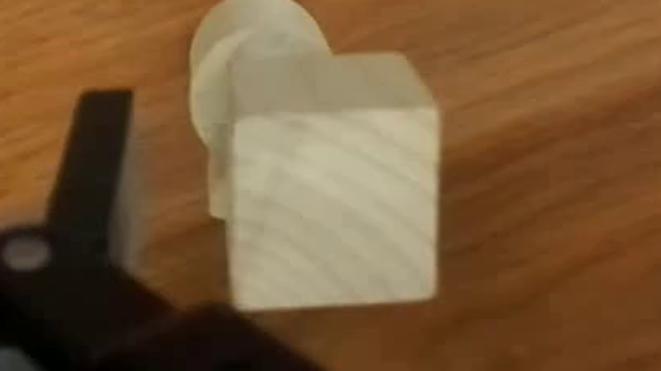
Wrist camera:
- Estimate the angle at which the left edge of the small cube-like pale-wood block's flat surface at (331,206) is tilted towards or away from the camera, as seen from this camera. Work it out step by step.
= Normal (right, down, forward): x=0.07, y=0.39, z=-0.92
Result: towards by 4 degrees
